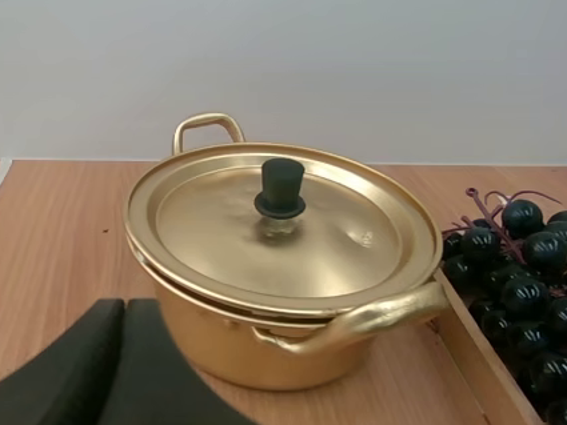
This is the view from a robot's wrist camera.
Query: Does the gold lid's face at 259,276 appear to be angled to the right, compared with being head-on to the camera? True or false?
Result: true
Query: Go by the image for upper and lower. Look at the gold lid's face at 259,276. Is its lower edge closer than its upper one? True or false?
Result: true
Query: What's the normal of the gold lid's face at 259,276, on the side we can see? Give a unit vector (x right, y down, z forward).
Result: [0.13, -0.85, -0.52]
